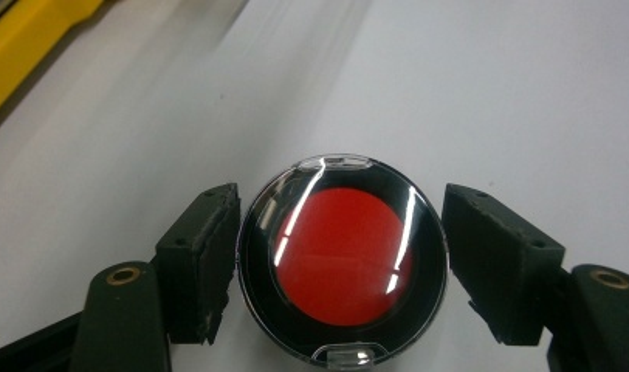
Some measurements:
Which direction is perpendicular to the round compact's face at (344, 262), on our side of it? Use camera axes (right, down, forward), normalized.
x=0.04, y=-0.31, z=-0.95
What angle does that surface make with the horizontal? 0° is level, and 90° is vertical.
5 deg
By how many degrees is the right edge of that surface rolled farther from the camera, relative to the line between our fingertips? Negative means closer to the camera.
2
